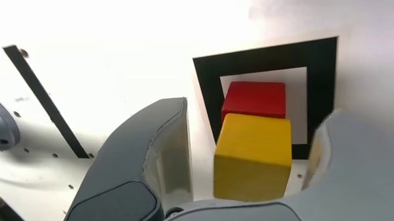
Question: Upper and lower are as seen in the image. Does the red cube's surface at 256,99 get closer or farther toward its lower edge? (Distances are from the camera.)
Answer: Closer

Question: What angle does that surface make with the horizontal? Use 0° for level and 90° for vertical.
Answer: 88 degrees

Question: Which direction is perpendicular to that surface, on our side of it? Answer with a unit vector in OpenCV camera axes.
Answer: x=-0.12, y=-0.81, z=-0.58

